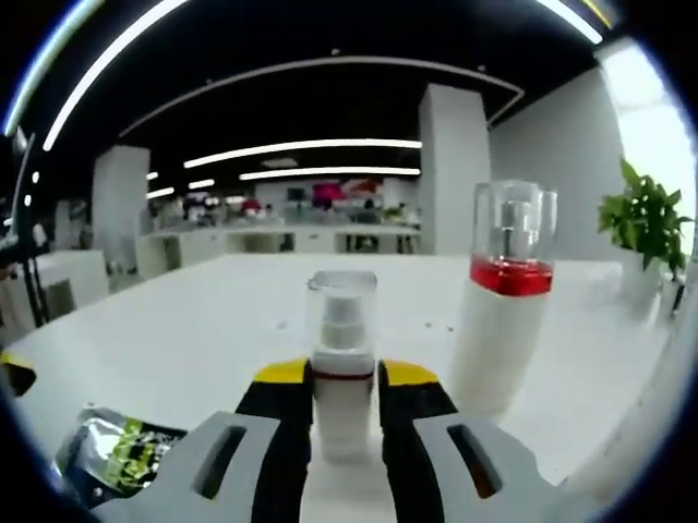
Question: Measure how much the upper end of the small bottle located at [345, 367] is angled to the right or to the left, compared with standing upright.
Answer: to the right by 1 deg

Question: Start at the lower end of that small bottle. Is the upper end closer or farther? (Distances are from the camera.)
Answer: closer

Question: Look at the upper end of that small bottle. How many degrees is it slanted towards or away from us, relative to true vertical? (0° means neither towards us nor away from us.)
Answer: away from us by 6 deg

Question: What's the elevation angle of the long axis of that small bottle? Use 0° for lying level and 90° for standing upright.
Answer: 84 deg

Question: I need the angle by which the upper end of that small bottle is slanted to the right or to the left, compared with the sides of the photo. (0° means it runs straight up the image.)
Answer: to the right by 1 deg

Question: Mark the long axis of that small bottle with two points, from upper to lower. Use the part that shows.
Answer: [347, 271] and [343, 461]

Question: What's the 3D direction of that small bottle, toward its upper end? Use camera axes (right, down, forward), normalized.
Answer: x=0.02, y=-0.99, z=-0.10

